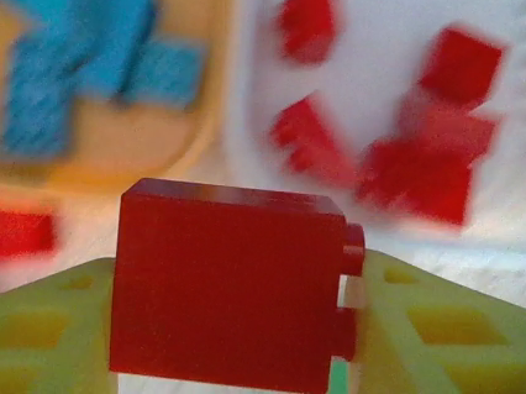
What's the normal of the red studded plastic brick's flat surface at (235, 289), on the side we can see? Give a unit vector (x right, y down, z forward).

[0.07, 0.17, -0.98]

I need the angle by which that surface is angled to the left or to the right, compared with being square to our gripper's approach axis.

0 deg

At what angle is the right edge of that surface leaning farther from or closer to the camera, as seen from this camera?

Farther by 1 deg

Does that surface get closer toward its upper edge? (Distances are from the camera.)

Yes

